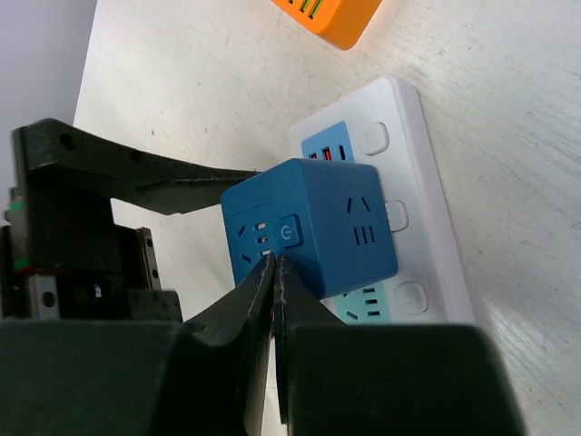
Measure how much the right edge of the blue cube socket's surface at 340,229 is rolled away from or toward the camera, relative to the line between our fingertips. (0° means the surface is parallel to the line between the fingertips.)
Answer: Away from the camera by 43°.
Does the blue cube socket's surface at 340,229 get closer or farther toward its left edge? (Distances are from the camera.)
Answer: Closer.
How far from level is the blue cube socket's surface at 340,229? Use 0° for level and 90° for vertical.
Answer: 88°.
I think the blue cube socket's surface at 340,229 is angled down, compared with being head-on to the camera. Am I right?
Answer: No.
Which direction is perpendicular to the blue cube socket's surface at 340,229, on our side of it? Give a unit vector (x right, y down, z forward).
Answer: (0.69, -0.20, -0.70)
